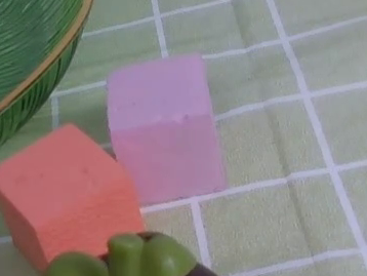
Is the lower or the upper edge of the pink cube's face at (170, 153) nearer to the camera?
upper
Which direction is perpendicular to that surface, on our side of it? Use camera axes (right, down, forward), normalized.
(0.12, 0.62, -0.77)
